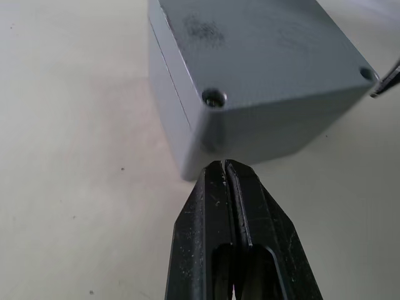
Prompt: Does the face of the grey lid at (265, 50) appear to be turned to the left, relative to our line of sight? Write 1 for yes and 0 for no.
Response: 0

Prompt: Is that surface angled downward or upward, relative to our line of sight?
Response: Upward.

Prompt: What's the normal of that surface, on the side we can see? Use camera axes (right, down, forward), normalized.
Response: x=0.19, y=-0.45, z=-0.87

